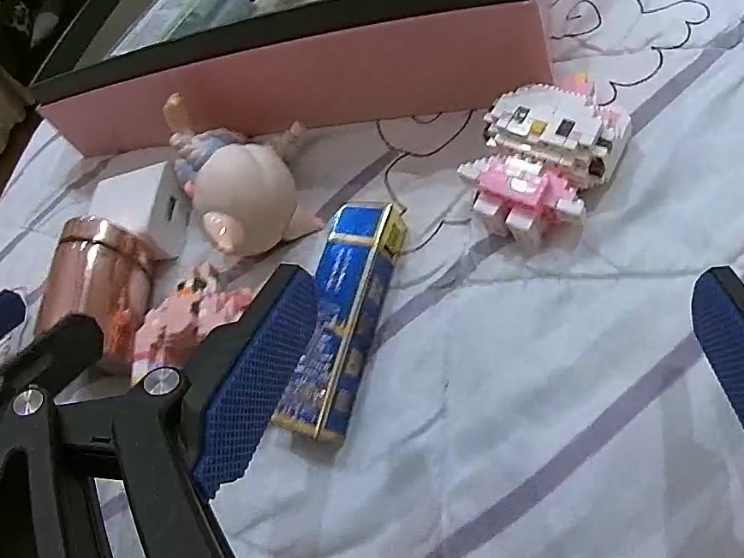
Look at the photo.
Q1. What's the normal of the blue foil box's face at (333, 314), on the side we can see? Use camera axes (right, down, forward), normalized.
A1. [-0.37, -0.42, -0.83]

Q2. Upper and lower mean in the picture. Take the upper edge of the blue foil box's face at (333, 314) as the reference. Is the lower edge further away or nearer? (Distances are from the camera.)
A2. nearer

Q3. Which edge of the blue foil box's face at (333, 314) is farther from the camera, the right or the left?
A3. left

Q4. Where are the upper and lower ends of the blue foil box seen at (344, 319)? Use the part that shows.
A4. (376, 199) and (316, 439)

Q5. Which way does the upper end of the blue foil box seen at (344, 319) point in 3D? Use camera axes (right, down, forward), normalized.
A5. [0.24, -0.91, 0.34]

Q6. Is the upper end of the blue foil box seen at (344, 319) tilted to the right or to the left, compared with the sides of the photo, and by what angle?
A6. right by 14 degrees

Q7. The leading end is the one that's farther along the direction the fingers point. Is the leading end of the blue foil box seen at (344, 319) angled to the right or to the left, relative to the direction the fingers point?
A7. right

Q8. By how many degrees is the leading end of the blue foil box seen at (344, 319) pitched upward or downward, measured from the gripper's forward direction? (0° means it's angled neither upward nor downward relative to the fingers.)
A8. up by 36 degrees

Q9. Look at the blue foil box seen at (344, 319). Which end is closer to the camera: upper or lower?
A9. lower

